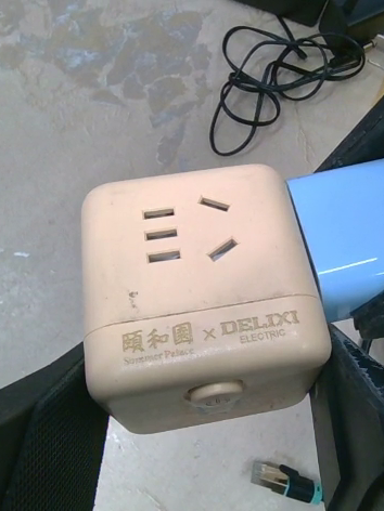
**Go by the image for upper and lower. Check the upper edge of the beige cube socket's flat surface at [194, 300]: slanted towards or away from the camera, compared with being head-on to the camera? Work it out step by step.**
Normal (right, down, forward): x=-0.08, y=-0.48, z=-0.88
Result: Away.

